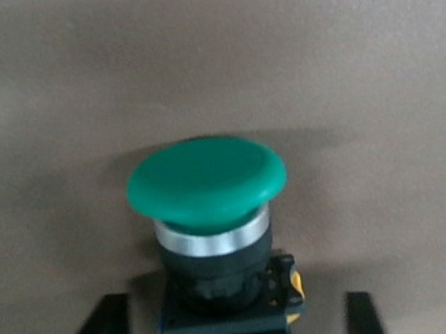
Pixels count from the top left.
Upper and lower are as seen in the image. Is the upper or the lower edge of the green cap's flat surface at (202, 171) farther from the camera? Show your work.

Normal (right, down, forward): x=-0.10, y=-0.84, z=-0.53
Result: upper

